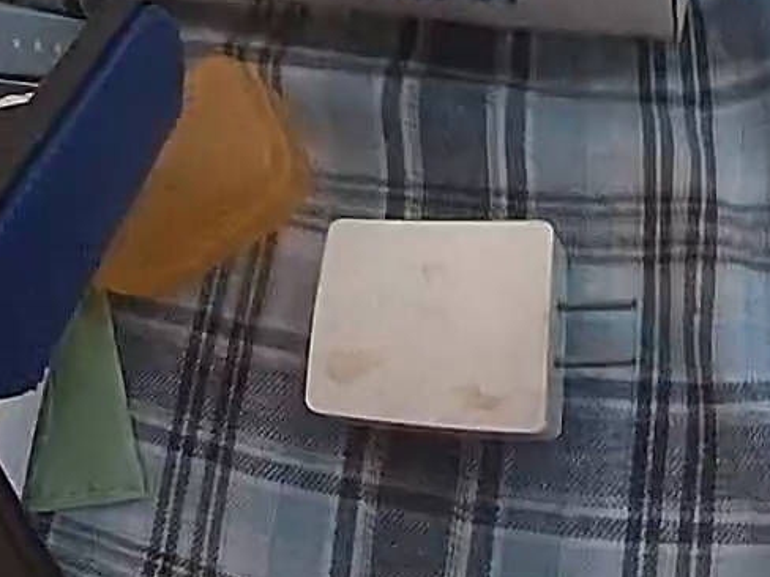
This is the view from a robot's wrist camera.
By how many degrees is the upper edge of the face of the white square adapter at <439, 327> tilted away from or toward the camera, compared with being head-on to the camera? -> away by 12°
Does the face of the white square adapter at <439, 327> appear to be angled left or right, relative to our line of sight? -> left
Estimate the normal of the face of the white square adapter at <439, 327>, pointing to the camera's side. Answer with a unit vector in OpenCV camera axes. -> (-0.30, -0.24, -0.92)
